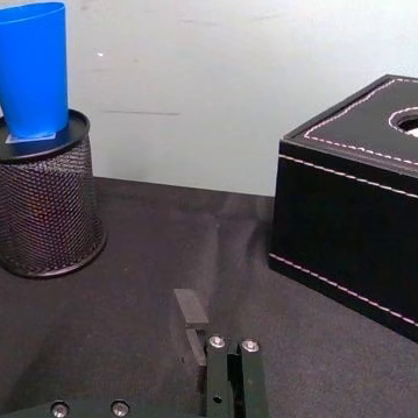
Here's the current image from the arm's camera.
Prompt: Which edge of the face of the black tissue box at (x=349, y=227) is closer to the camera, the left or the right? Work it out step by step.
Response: Normal (right, down, forward): [-0.62, 0.45, -0.64]
Result: the right edge

